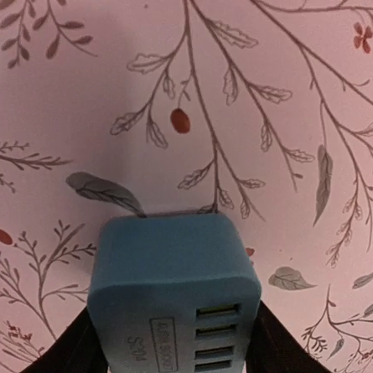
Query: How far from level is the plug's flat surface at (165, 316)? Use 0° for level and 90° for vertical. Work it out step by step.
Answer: Normal (right, down, forward): x=0.13, y=0.35, z=-0.93
Up: x=0.18, y=0.39, z=-0.90
Result: 4 deg
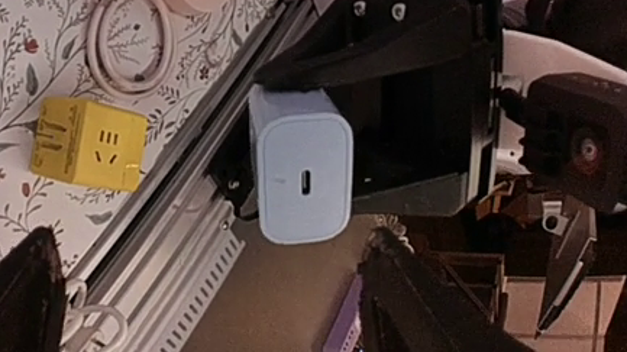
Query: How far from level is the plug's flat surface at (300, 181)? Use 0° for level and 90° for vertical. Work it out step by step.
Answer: Normal (right, down, forward): x=0.17, y=0.43, z=-0.89
Up: x=0.88, y=0.06, z=-0.47
Result: 54 deg
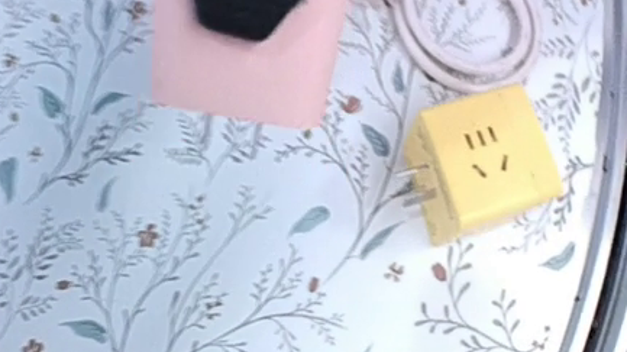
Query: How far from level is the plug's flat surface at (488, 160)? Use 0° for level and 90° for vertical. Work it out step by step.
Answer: Normal (right, down, forward): x=-0.02, y=-0.27, z=-0.96
Up: x=-0.01, y=-0.28, z=-0.96
Result: 1 deg
